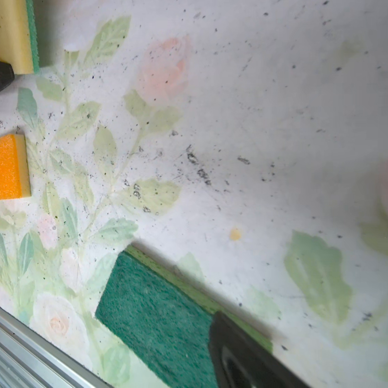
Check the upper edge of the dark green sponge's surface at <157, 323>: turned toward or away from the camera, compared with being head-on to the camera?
Toward.
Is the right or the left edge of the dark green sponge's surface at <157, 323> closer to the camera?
Right.
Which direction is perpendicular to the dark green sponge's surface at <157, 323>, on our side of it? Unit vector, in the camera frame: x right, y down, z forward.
(-0.21, 0.09, -0.97)
